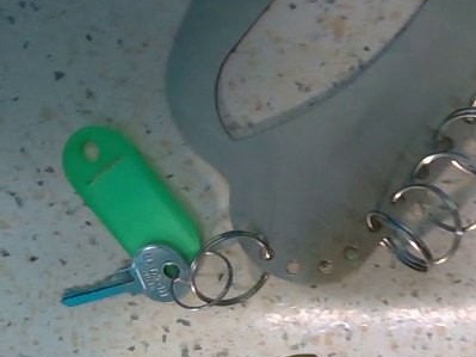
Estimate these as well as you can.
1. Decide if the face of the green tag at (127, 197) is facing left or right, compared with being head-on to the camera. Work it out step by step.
Normal (right, down, forward): x=-0.29, y=0.08, z=-0.95
Result: Left
